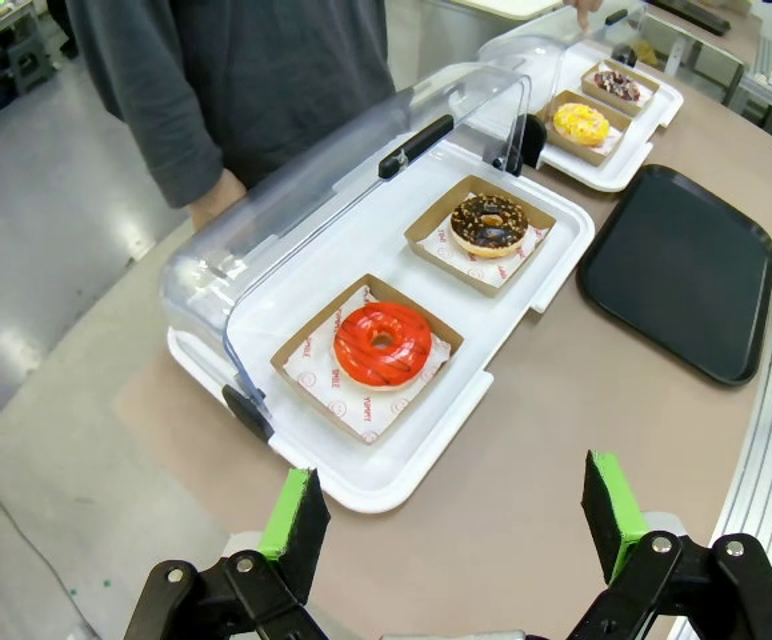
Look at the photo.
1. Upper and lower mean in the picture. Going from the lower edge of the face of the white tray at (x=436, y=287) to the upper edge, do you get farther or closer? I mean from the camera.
farther
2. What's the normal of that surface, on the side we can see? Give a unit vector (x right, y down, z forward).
[-0.03, -0.54, -0.84]
